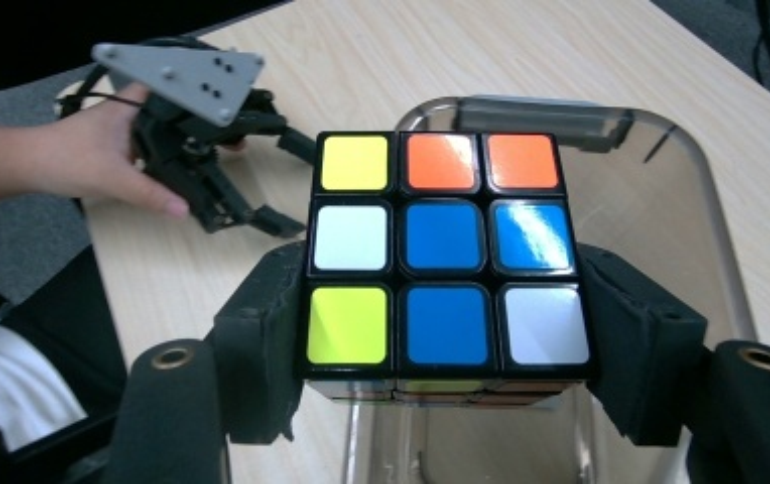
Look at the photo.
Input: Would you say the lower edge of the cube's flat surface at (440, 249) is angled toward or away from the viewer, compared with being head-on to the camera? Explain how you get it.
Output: Normal (right, down, forward): (-0.02, -0.41, -0.91)
Result: Toward the viewer.
